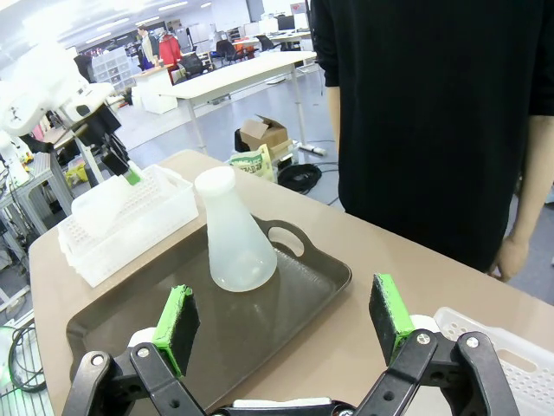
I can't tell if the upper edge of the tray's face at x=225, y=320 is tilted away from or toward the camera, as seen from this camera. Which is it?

away

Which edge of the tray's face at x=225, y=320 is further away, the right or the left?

left

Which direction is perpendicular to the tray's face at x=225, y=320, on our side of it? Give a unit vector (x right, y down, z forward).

(-0.19, -0.80, -0.58)

